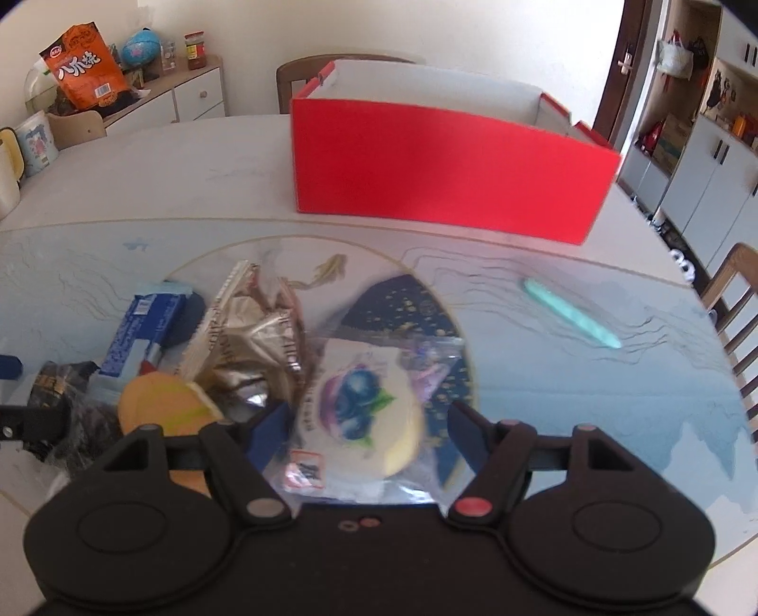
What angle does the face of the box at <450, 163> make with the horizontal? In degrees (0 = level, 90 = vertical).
87 deg.
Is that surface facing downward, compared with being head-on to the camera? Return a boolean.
True
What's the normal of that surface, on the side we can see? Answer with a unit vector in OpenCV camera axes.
(-0.05, 0.78, -0.62)
